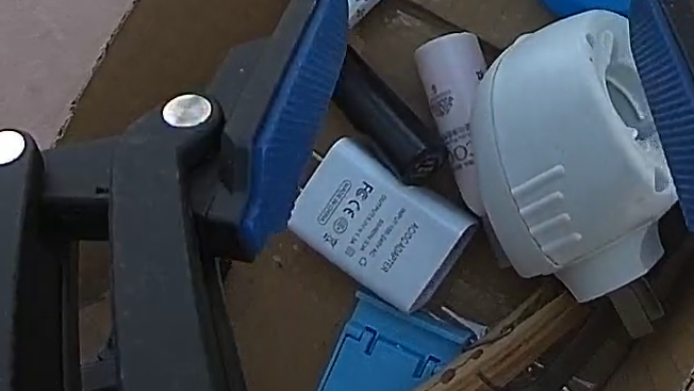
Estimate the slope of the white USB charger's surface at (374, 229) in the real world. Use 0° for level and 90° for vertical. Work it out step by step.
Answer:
Normal (right, down, forward): (-0.38, 0.00, -0.93)
Up: (-0.39, 0.01, -0.92)
Result: 1 degree
